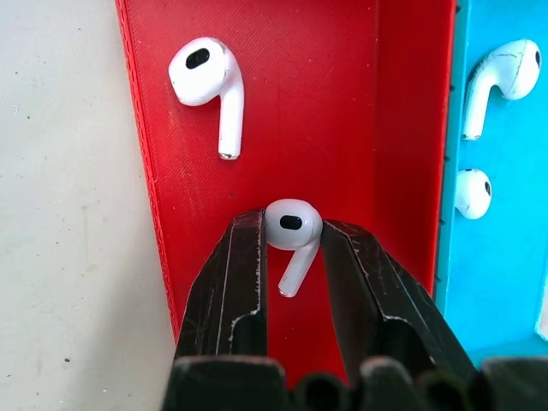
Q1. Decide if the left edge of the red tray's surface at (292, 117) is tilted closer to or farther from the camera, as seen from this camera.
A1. Closer.

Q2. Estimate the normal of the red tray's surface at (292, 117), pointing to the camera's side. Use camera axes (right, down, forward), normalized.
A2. [0.21, 0.26, -0.94]

